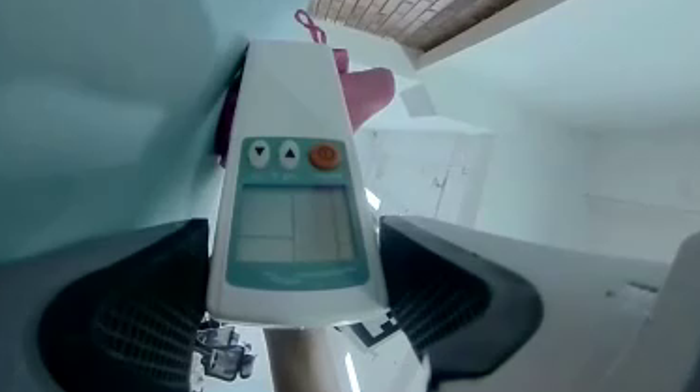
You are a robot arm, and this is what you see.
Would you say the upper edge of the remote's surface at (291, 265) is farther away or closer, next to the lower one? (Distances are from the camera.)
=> Farther away
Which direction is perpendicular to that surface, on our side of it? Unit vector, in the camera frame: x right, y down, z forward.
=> x=0.21, y=-0.55, z=-0.81
